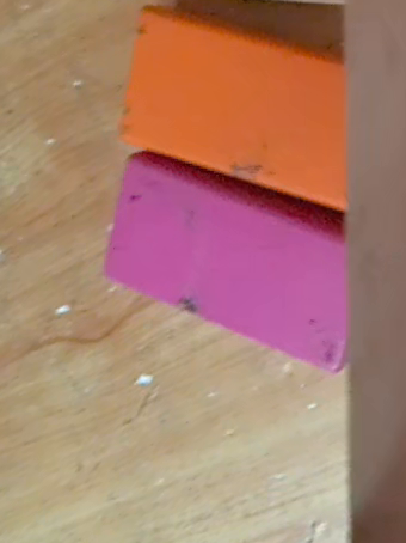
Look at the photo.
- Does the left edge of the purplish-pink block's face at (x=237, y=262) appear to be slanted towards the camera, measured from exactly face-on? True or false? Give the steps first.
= Normal (right, down, forward): [-0.50, 0.23, -0.84]
Result: false
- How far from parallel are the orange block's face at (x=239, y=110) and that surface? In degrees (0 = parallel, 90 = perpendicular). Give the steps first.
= Normal (right, down, forward): [-0.50, 0.22, -0.84]
Other normal: [-0.50, 0.23, -0.84]
Result: 0°
